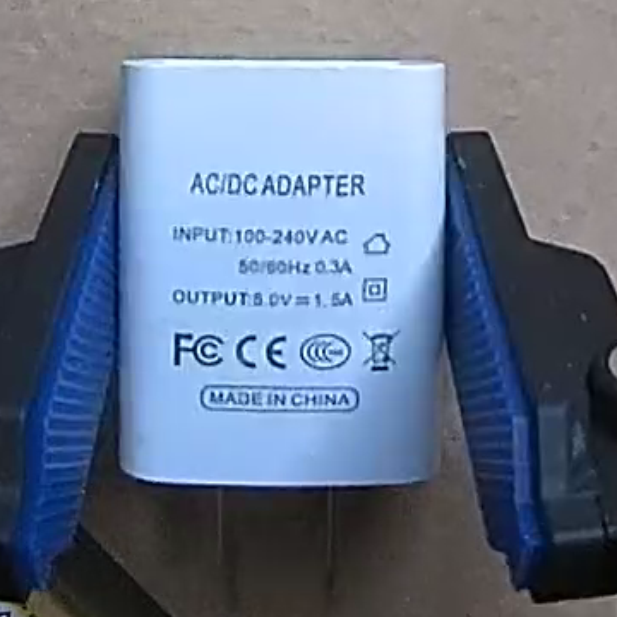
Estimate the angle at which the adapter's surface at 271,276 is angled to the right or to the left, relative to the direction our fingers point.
Left by 1 degree.
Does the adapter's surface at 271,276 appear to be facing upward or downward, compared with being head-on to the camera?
Down.
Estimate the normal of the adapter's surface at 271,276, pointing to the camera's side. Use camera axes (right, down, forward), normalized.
[0.01, 0.21, -0.98]
